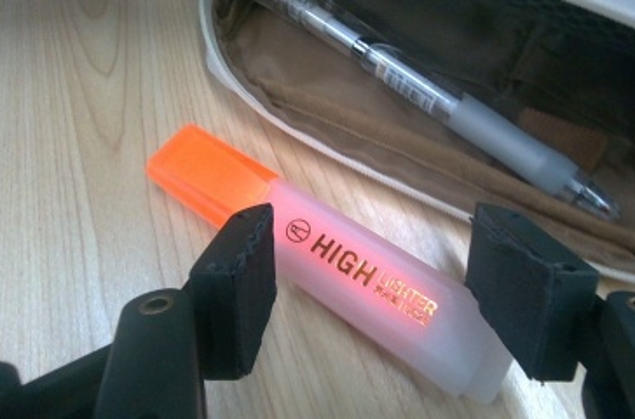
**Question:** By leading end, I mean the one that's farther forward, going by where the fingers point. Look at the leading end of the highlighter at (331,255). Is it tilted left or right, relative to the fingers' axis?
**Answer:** left

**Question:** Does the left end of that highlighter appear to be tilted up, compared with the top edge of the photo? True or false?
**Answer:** true

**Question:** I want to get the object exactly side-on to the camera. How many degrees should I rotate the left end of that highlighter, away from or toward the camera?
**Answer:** turn it 17 degrees toward the camera

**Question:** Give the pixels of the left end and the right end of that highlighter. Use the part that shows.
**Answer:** (167,137) and (504,380)

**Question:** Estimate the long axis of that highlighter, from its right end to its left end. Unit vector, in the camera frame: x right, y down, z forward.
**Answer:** x=-0.78, y=-0.54, z=0.33

